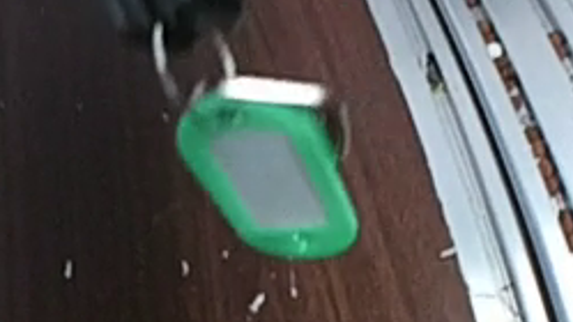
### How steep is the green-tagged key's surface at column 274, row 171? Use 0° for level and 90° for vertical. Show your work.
Normal (right, down, forward): [-0.13, 0.76, -0.63]
Up: [-0.29, -0.49, -0.82]
Result: 79°

